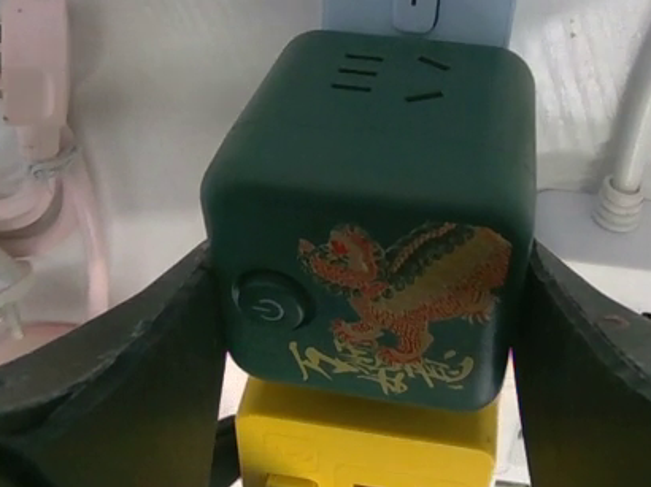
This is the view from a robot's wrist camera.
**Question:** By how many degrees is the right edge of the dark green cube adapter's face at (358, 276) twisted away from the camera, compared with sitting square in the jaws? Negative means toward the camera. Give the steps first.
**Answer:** Normal (right, down, forward): x=-0.23, y=0.62, z=-0.75
Line between the fingertips: x=1.00, y=0.00, z=-0.07
Result: -10

